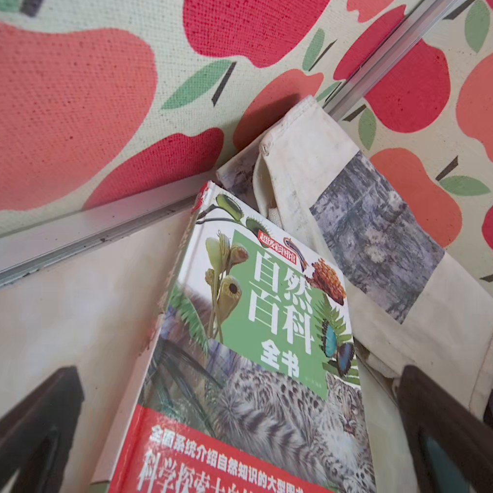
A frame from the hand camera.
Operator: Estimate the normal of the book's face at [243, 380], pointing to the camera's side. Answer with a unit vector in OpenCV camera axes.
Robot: (0.59, -0.52, -0.62)
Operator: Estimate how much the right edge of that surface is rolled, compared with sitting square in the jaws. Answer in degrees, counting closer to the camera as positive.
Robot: -36
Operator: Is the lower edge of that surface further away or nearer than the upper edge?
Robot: nearer
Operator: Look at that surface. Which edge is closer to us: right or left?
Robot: left
